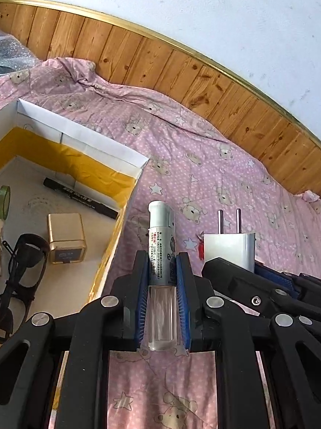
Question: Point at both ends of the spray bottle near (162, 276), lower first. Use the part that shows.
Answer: (162, 350) and (162, 201)

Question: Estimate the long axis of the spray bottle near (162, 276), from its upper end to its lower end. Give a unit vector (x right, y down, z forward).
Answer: x=-0.01, y=0.94, z=-0.35

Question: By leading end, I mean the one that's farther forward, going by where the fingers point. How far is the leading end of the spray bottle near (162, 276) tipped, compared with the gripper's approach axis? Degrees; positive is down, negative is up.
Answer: -50

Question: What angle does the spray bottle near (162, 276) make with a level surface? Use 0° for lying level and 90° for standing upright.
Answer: 16 degrees

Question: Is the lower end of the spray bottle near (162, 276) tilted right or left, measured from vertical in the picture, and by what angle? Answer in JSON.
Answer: {"direction": "none", "degrees": 0}

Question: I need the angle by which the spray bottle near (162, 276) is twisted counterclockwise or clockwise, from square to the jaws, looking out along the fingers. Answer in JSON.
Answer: {"direction": "none", "degrees": 0}

